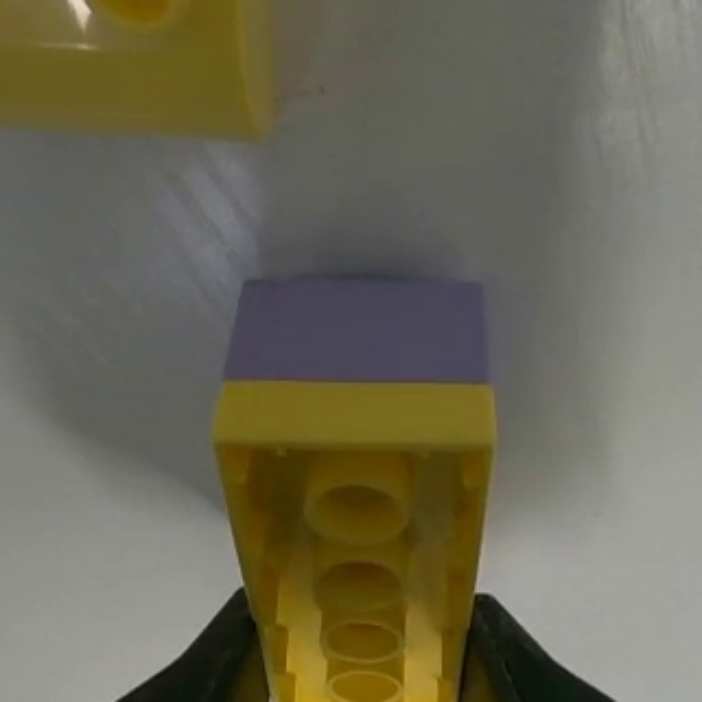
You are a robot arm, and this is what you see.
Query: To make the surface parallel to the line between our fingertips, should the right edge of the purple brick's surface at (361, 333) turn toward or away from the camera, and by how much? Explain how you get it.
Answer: Normal (right, down, forward): (-0.04, -0.73, -0.68)
Line between the fingertips: (1.00, -0.01, -0.03)
Result: Turn it 1 degree away from the camera
